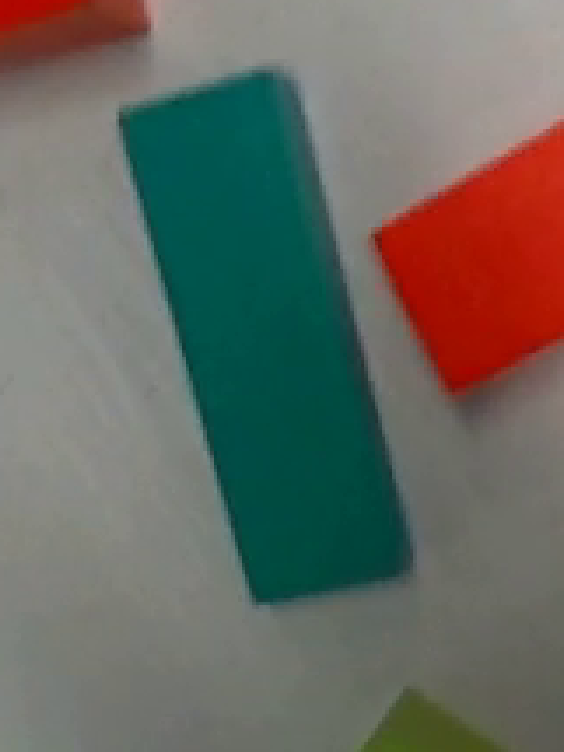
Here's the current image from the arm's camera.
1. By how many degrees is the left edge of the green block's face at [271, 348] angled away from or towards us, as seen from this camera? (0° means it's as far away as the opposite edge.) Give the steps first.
Normal (right, down, forward): x=-0.29, y=0.04, z=-0.96
Result: away by 17°
